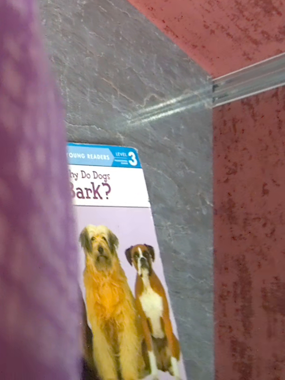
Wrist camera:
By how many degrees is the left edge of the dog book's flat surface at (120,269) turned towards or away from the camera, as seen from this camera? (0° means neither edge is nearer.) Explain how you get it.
Normal (right, down, forward): (0.70, -0.17, -0.69)
Result: Towards the camera by 42°.
